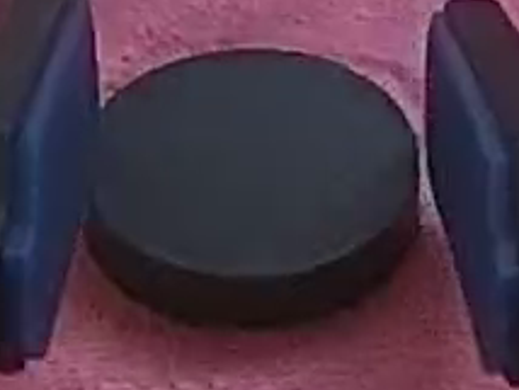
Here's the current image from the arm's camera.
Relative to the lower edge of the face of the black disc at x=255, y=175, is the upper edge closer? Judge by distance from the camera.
No.
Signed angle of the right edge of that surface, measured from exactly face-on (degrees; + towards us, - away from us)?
2
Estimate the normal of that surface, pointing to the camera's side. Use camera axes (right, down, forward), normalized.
(-0.02, -0.70, -0.72)
